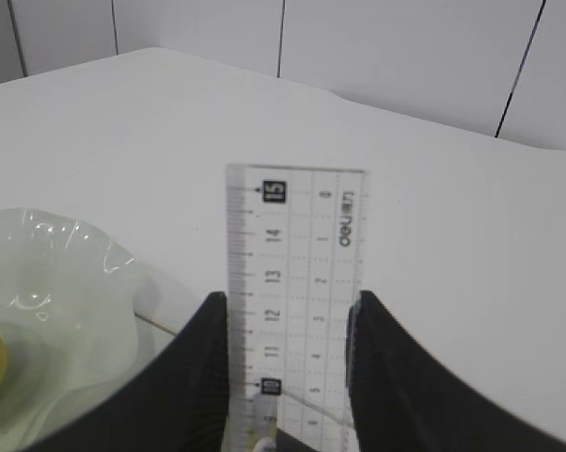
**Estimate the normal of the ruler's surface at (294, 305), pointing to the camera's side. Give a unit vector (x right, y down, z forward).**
[-0.08, 0.34, -0.94]

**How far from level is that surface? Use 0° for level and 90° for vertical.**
76°.

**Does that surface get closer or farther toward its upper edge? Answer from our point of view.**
Closer.

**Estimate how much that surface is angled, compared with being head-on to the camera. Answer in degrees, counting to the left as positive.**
4

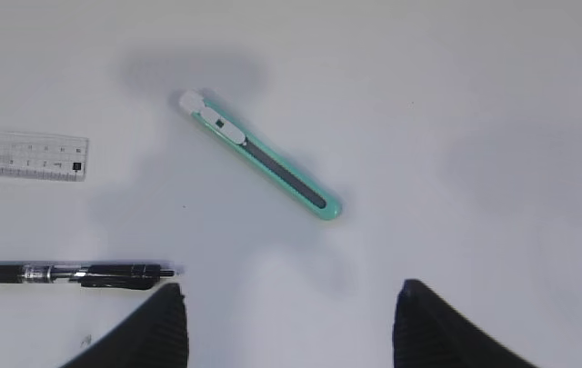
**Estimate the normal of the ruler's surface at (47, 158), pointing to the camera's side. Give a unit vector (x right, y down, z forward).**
[0.03, -0.14, -0.99]

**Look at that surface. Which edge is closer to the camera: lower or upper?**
The lower edge.

